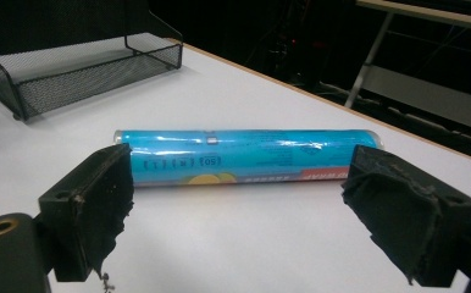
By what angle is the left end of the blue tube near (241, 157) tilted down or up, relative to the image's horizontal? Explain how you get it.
Ends: left (115, 157); right (381, 157)
Result: 0 deg
